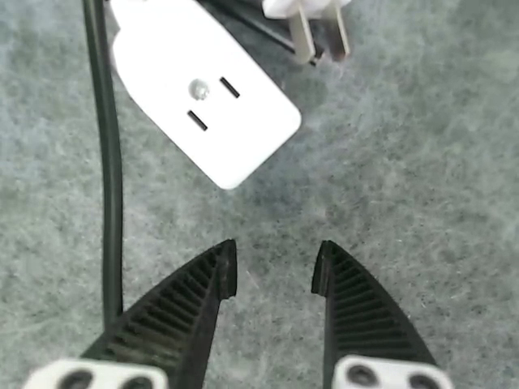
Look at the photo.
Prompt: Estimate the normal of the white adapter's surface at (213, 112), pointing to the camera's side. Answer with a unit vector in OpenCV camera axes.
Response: [0.01, 0.22, -0.97]

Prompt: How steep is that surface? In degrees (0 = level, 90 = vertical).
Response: 3 deg

